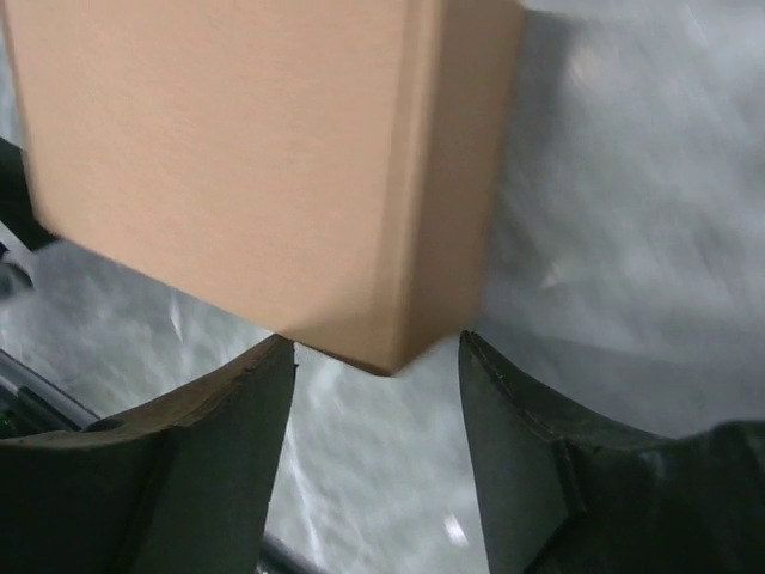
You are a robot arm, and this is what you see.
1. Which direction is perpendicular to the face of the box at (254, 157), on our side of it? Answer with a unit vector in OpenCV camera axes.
x=-0.53, y=0.26, z=-0.81
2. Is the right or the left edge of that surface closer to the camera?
right
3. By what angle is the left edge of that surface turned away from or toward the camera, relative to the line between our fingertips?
30 deg away
